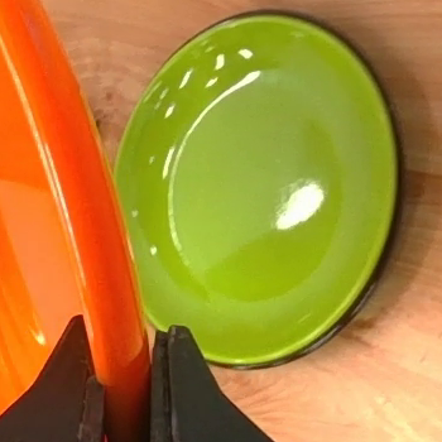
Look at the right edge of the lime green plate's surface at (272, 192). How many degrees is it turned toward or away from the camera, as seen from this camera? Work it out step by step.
Normal (right, down, forward): [-0.61, -0.09, -0.79]
Result: Toward by 35 deg.
